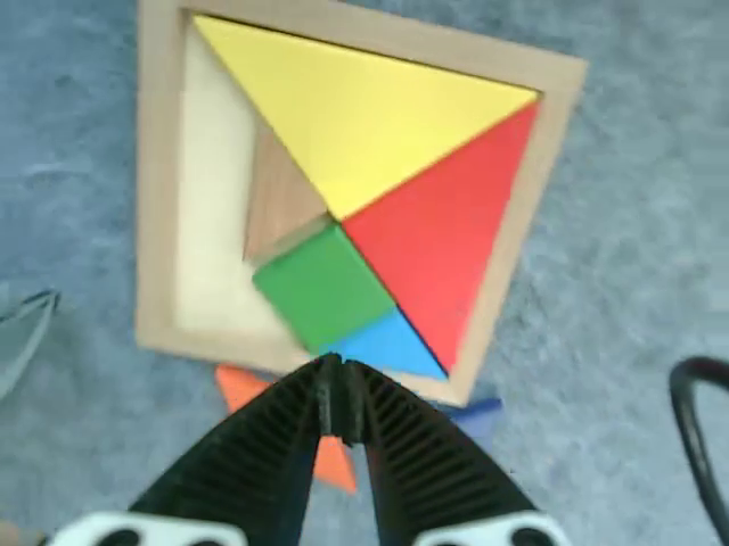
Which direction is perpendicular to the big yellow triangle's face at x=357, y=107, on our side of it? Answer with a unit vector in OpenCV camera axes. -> (-0.04, 0.43, -0.90)
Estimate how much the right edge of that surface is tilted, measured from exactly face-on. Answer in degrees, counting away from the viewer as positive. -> -3
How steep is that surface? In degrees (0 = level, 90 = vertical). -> 1°
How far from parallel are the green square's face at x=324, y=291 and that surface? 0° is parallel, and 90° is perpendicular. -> 1°
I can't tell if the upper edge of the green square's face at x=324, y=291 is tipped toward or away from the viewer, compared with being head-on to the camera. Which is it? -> toward the viewer
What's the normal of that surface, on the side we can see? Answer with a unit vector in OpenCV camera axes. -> (-0.04, 0.42, -0.91)
